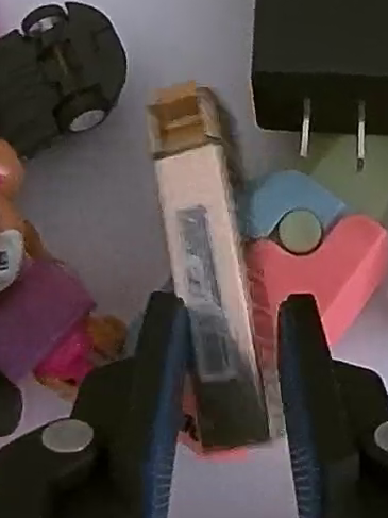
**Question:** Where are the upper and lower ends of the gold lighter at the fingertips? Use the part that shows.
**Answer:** 180,84 and 241,447

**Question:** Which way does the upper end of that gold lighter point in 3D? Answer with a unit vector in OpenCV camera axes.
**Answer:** x=-0.15, y=-0.97, z=0.19

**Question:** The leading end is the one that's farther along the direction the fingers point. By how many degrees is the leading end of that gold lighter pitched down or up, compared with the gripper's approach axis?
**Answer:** up by 54°

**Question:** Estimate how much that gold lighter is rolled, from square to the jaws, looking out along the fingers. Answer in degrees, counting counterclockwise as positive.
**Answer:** 12

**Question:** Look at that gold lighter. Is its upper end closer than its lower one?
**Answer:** no

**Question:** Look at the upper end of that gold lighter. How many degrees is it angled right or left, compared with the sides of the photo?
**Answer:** left by 9°

